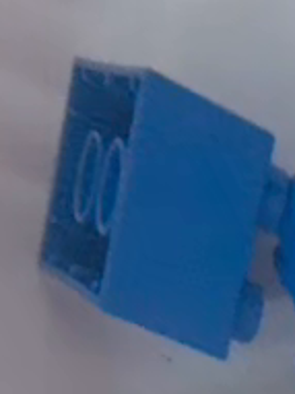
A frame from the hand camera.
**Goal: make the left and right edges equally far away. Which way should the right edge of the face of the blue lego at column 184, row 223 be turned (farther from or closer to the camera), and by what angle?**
Turn it 15 degrees closer to the camera.

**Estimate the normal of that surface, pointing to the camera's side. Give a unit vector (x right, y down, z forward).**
x=0.25, y=0.02, z=-0.97

